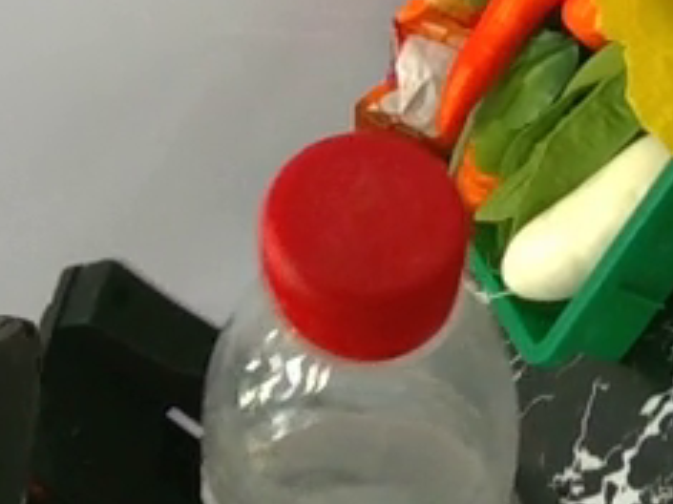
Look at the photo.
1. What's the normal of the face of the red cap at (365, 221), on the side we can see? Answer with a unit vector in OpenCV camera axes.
[-0.01, -0.45, -0.90]
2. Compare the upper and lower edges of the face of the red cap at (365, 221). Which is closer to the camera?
lower
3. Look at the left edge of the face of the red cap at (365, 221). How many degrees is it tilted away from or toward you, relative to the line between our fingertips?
toward by 2 degrees
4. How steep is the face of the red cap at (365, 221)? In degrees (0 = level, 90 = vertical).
57 degrees
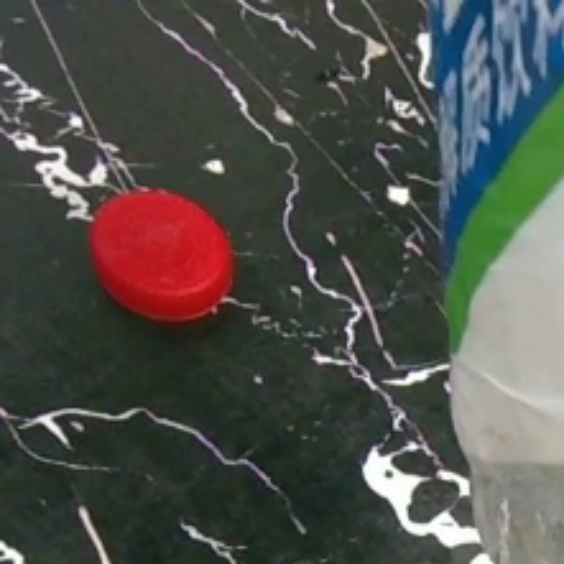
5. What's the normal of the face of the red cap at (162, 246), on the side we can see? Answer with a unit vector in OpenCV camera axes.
[0.06, -0.44, -0.90]
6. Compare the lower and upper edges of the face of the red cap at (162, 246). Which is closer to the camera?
lower
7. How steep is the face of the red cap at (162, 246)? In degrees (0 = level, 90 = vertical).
2 degrees
